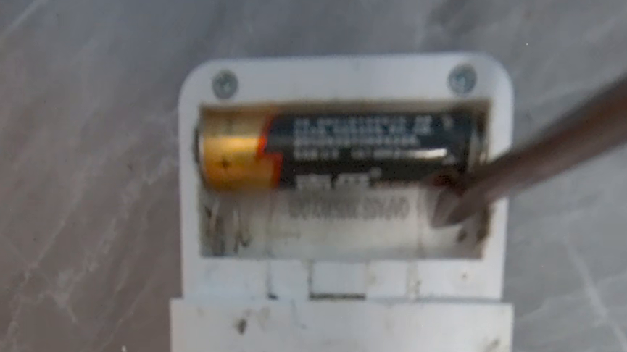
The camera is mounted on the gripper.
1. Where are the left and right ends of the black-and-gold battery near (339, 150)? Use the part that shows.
(197, 155) and (482, 145)
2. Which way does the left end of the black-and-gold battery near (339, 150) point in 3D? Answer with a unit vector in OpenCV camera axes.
(-0.99, 0.03, 0.13)
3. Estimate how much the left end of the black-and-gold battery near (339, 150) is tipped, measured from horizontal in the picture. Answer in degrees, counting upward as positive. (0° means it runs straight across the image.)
-2
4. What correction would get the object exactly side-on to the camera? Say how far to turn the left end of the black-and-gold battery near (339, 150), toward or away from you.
turn it toward me by 5°
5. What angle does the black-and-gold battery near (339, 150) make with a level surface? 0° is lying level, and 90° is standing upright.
17°
